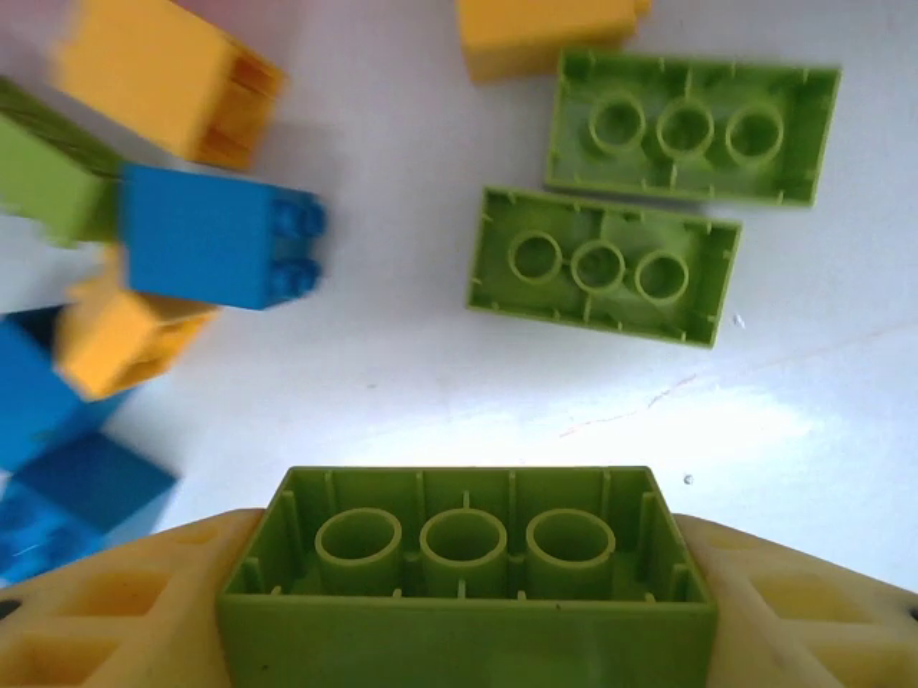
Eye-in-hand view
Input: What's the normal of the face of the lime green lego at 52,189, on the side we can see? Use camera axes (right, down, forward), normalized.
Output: (-0.09, 0.22, -0.97)
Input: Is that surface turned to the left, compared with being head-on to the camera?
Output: Yes.
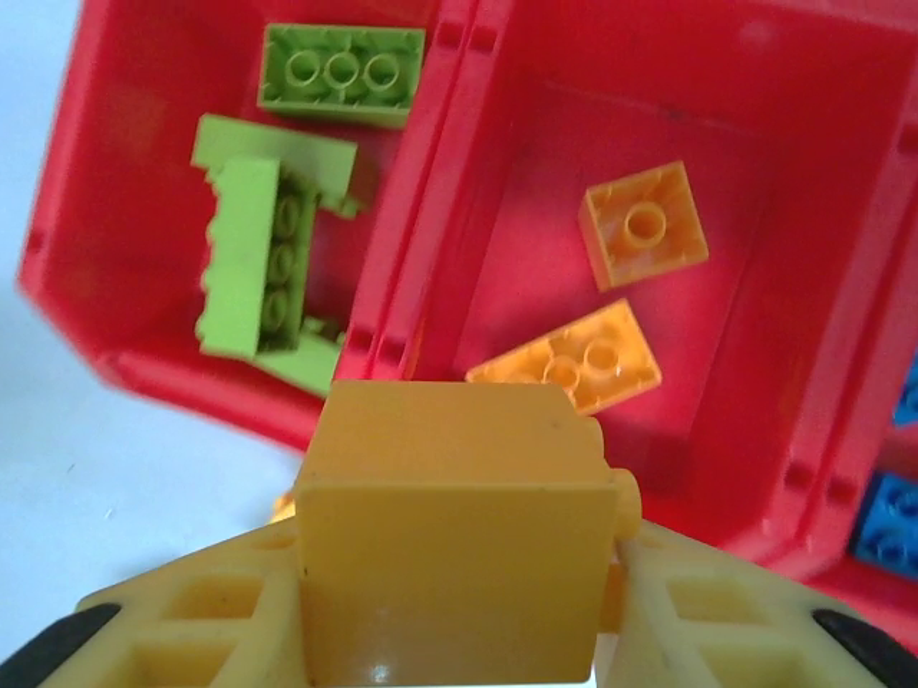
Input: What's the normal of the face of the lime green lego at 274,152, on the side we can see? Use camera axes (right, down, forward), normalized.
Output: (-0.16, 0.07, -0.99)
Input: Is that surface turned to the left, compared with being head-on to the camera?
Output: Yes.
